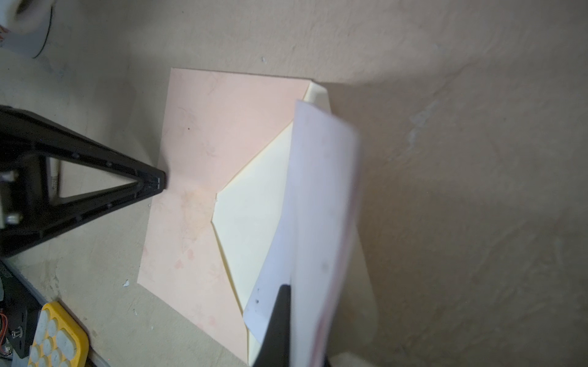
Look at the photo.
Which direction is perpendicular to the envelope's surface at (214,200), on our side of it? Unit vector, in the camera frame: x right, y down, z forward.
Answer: (-0.39, 0.03, -0.92)
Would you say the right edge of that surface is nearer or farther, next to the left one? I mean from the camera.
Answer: Nearer.
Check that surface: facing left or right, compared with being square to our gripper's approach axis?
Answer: Left.
